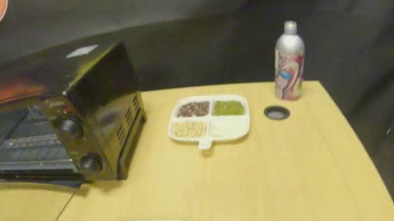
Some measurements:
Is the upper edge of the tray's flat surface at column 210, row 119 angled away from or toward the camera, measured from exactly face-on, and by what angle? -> Away from the camera by 55°.
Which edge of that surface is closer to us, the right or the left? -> The right edge.
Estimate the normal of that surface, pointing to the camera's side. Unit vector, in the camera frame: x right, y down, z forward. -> (-0.14, -0.83, -0.54)
